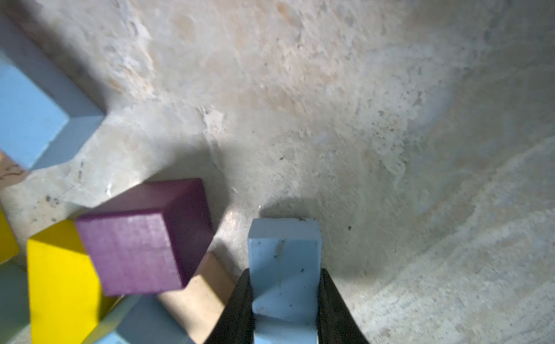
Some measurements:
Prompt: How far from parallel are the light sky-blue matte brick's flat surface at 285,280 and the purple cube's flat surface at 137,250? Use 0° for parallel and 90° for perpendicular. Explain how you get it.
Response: Normal (right, down, forward): (-0.04, 0.22, -0.98)
Other normal: (-0.02, 0.29, -0.96)
Result: 5 deg

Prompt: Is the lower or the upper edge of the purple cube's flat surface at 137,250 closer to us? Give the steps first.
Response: Normal (right, down, forward): (-0.02, 0.29, -0.96)
Result: the upper edge

